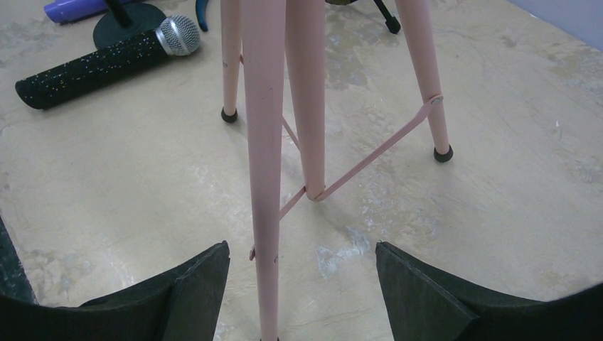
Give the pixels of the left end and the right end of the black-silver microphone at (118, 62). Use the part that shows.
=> (23, 100) and (197, 29)
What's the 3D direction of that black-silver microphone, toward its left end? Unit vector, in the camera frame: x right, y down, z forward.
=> [-0.90, 0.42, -0.08]
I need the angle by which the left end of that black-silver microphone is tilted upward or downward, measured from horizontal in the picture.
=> 22 degrees down.
